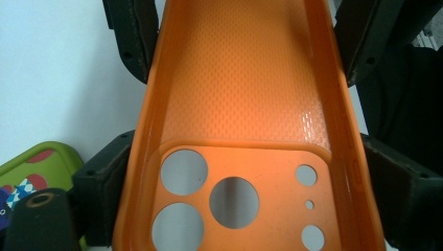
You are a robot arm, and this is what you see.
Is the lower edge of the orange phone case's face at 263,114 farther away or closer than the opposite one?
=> closer
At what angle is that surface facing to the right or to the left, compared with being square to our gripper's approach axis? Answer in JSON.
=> {"direction": "right", "degrees": 1}
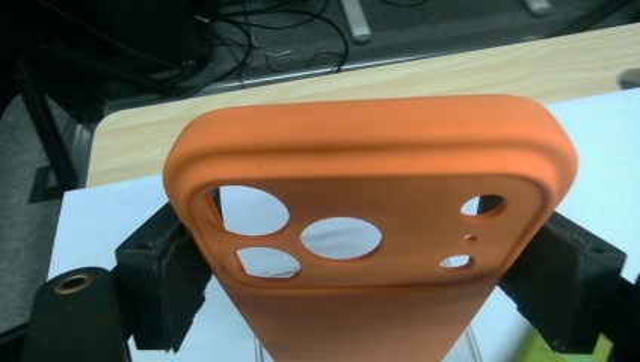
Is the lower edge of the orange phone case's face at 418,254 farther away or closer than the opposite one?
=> farther away
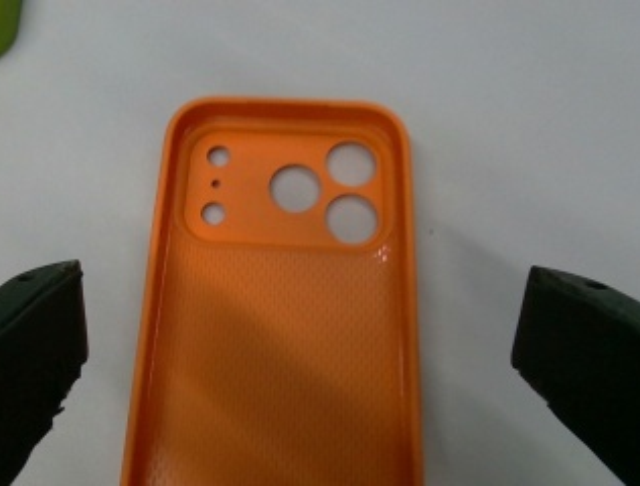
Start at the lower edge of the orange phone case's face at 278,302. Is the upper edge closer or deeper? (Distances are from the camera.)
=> deeper
